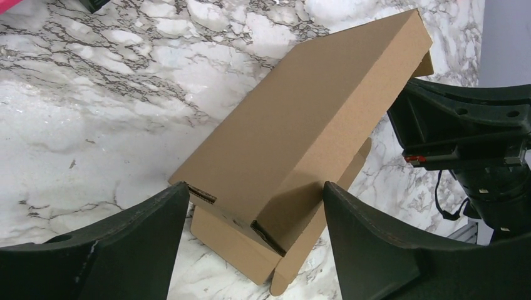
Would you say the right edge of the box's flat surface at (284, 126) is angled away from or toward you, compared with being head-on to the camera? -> toward me
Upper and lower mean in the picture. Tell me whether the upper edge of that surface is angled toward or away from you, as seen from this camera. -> away from me
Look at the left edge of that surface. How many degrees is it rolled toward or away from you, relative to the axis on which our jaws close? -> away from me by 33 degrees
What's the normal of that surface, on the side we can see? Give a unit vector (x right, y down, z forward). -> [-0.54, -0.68, -0.49]
